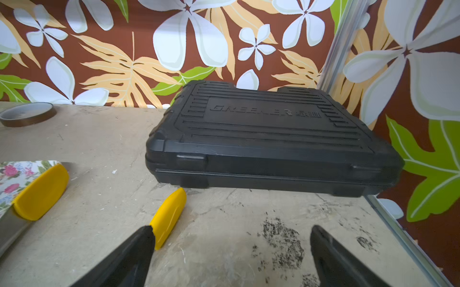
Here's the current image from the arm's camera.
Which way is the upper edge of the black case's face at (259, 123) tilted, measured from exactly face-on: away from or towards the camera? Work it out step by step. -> Normal (right, down, forward): [0.08, -0.80, -0.60]
Result: away
